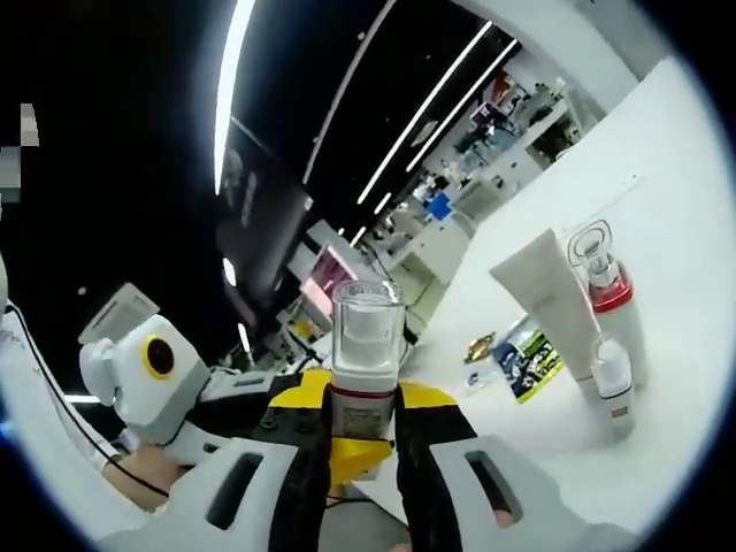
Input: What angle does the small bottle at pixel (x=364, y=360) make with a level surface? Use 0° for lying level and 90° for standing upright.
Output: 40 degrees
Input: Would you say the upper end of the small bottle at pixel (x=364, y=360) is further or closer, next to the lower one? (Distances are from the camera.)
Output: Closer
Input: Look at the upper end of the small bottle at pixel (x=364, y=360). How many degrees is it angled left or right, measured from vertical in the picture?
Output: Right by 3 degrees
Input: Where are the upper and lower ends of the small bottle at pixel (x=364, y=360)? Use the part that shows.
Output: (x=369, y=281) and (x=360, y=438)
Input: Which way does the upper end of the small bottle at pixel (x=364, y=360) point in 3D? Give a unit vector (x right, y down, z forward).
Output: x=0.05, y=-0.99, z=-0.09
